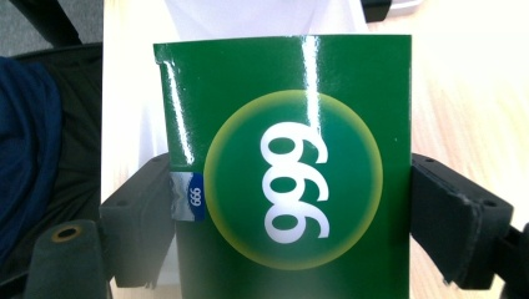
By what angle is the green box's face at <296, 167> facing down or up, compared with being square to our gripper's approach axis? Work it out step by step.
Normal (right, down, forward): (0.00, 0.14, -0.99)
Fingers: (-0.01, -0.31, 0.95)
Result: Up by 10 deg.
